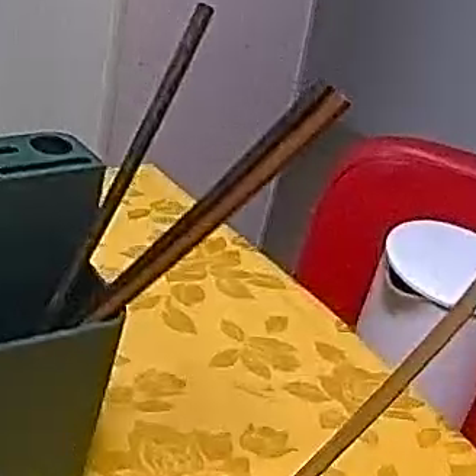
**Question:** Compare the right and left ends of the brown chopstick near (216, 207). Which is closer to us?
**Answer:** the right end

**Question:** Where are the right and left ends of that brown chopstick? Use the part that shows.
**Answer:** (339, 88) and (87, 321)

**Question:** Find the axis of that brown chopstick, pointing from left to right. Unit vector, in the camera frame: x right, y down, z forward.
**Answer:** x=0.74, y=-0.64, z=-0.18

